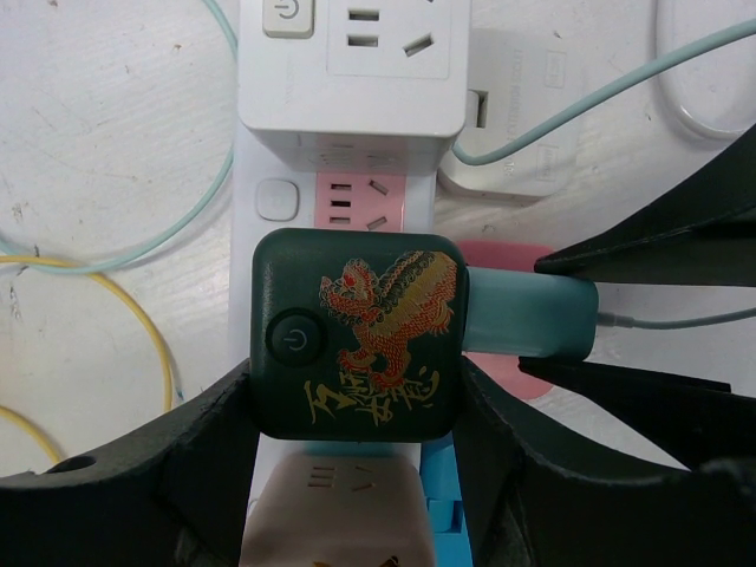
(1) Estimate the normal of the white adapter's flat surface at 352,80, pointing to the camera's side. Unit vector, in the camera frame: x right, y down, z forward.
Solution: [0.00, 0.12, -0.99]
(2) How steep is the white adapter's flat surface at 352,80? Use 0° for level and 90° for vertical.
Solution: 4 degrees.
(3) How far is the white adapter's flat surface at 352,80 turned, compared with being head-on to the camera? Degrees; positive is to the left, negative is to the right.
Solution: 3
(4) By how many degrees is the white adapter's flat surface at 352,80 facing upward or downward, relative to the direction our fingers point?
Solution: Upward by 41 degrees.
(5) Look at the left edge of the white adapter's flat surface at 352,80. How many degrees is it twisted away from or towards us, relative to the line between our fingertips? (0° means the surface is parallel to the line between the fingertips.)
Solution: 0 degrees.
